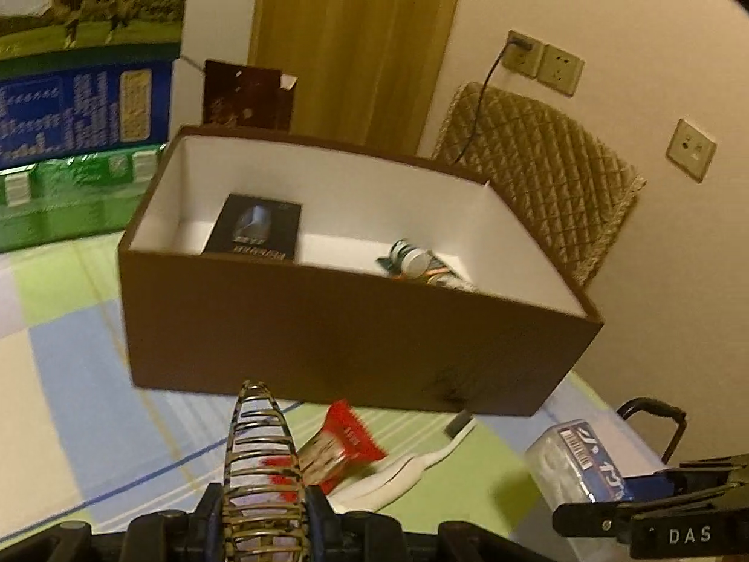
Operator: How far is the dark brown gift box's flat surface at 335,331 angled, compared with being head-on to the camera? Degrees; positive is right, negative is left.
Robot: 8
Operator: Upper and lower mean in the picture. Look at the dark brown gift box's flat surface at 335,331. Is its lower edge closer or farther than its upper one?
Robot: Farther.
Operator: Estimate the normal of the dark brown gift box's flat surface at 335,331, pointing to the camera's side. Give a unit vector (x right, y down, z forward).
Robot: [0.17, 0.60, -0.78]
